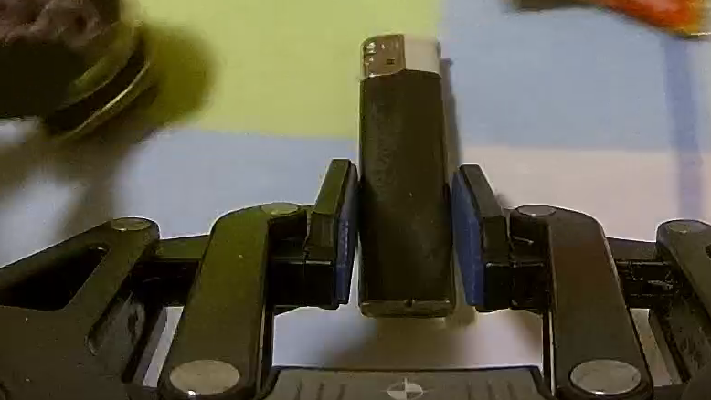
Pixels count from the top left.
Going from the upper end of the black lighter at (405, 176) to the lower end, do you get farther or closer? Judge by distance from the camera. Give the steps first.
Ends: lower (408, 318); upper (402, 34)
Axis, upper to lower (right, down, forward): (-0.02, 0.87, -0.49)
Result: Closer.
